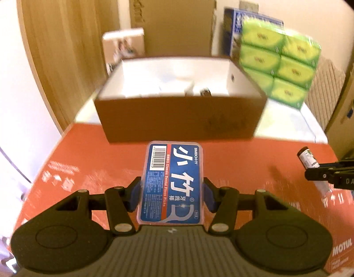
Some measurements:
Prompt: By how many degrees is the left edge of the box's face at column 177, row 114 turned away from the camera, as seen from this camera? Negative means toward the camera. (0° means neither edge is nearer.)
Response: -4

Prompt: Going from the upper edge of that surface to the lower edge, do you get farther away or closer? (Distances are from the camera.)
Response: Farther away

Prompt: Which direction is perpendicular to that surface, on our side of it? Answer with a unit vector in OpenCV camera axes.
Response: [0.05, 0.73, -0.68]

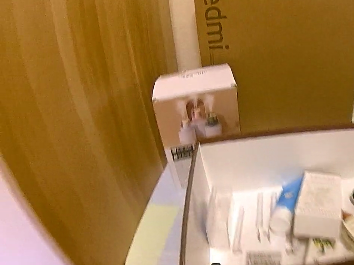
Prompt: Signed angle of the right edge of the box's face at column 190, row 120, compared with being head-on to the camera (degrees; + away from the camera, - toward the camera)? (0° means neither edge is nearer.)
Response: 0

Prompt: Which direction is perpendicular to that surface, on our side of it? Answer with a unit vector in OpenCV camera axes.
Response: [-0.03, 0.47, -0.88]

